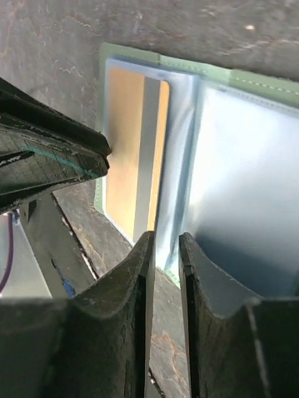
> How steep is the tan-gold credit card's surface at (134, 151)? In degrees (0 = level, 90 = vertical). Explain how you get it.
Normal (right, down, forward): [-0.86, 0.13, -0.50]
Up: [-0.83, 0.14, -0.54]
Result: 3 degrees
